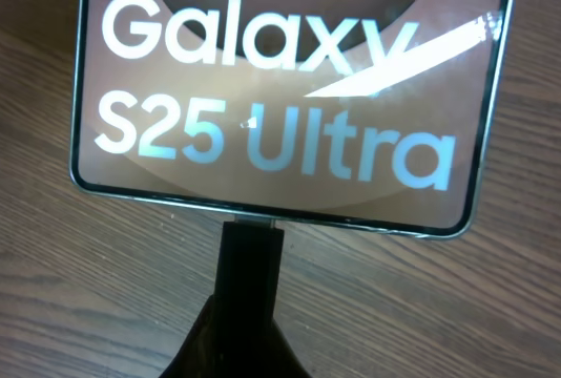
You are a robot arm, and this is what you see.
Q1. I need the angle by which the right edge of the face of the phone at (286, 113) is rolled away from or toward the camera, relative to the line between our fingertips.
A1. Toward the camera by 6°

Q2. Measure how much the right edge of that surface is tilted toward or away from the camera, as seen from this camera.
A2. 0°

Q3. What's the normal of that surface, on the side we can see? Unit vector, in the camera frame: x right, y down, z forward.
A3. (-0.01, 0.09, -1.00)

